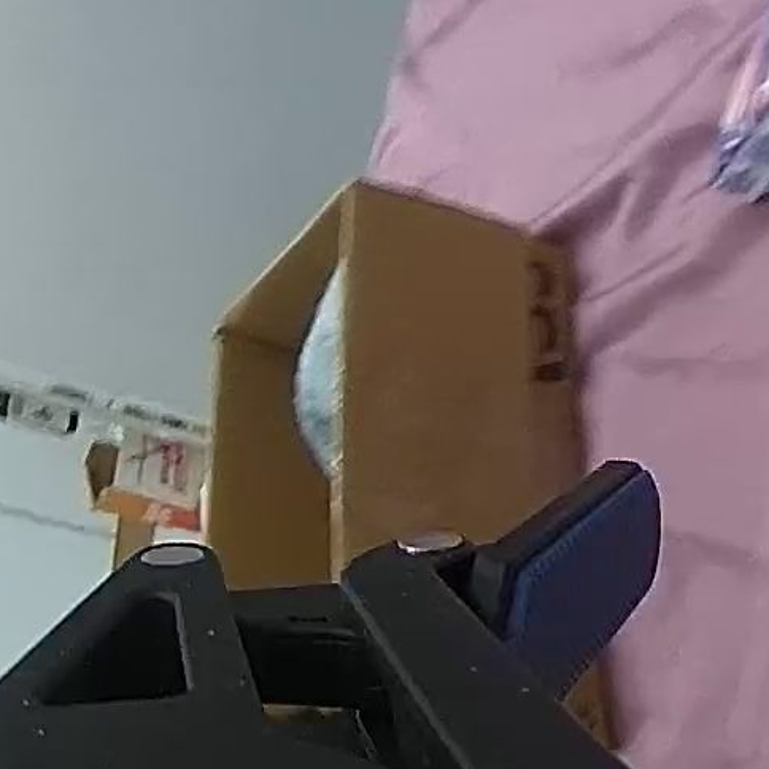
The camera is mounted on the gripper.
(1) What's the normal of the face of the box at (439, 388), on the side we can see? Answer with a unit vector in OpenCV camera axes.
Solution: [0.37, -0.34, -0.86]
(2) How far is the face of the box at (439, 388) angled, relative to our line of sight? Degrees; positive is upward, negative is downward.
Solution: 22
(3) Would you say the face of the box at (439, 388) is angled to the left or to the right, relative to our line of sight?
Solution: right
